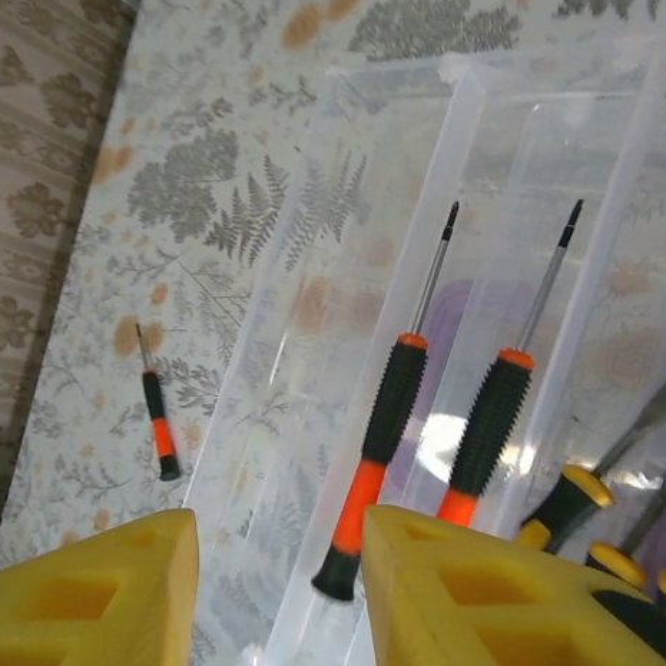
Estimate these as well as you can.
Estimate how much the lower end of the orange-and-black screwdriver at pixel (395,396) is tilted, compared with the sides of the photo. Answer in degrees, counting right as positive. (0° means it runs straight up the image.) -18
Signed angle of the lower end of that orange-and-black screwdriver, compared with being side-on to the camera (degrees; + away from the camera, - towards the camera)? -2
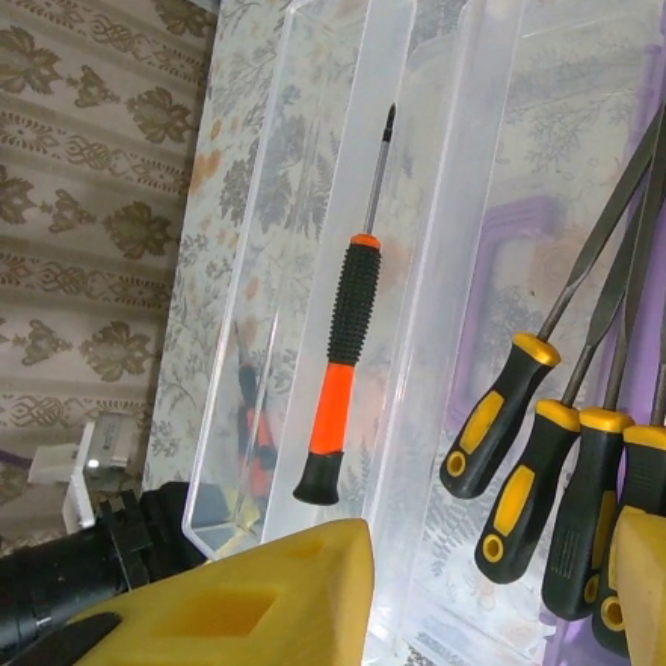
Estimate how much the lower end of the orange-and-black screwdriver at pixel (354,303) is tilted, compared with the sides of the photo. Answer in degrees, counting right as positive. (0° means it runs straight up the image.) -11
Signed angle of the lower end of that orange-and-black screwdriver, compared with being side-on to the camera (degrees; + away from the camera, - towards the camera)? -7
